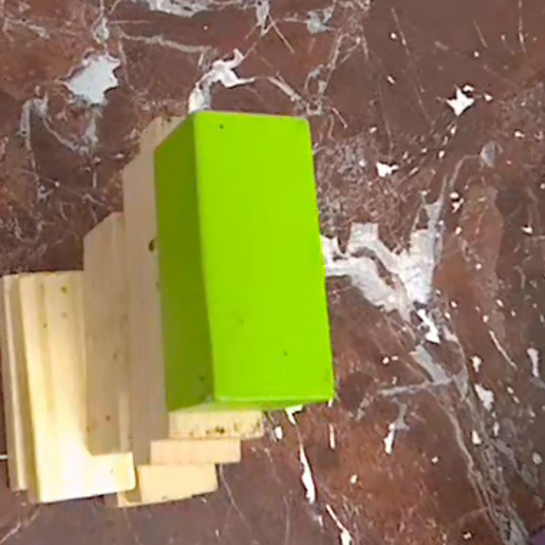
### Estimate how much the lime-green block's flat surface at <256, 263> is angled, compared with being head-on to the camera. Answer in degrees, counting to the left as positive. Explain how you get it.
Normal (right, down, forward): [0.44, -0.20, -0.88]
Result: -26

